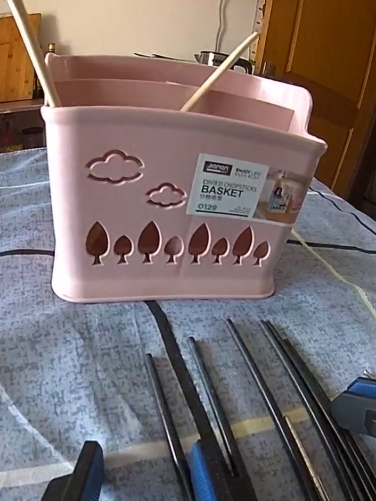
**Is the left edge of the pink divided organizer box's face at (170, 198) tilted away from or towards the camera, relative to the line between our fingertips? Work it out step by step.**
Normal (right, down, forward): x=0.24, y=0.56, z=-0.79
Line between the fingertips: x=0.99, y=0.03, z=0.14
Result: Towards the camera

